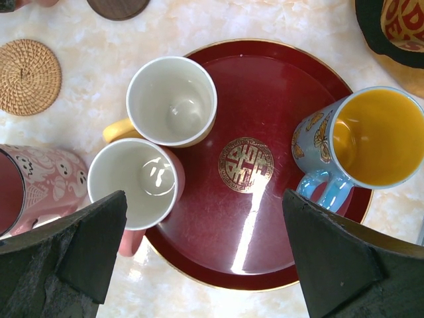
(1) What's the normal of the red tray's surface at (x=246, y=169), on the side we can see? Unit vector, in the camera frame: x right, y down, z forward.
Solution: [-0.01, -0.01, -1.00]
